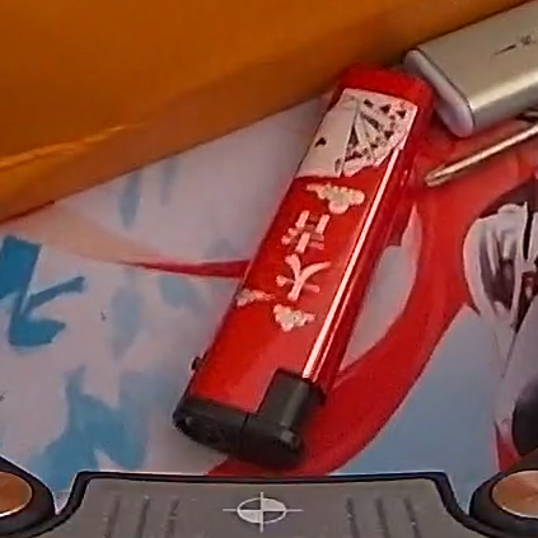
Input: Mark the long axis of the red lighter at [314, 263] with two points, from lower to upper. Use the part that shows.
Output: [229, 455] and [395, 69]
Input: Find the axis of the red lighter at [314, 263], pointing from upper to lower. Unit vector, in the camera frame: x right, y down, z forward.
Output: (-0.35, 0.77, -0.54)
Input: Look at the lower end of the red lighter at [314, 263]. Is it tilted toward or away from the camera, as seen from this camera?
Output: Toward.
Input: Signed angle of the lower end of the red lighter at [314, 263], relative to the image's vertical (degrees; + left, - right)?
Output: 23
